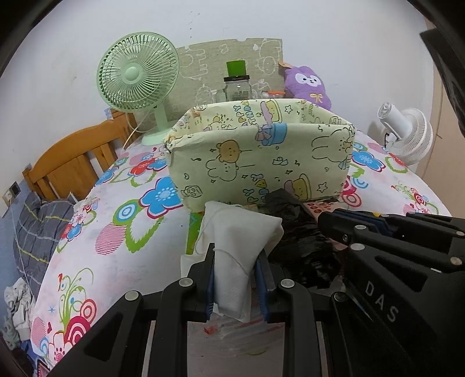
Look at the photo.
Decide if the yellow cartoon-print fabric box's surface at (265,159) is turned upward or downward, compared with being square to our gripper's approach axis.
down
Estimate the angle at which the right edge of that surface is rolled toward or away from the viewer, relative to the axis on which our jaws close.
3° away
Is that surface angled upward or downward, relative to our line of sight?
down
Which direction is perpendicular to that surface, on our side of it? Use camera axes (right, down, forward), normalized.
(0.04, 0.62, -0.78)
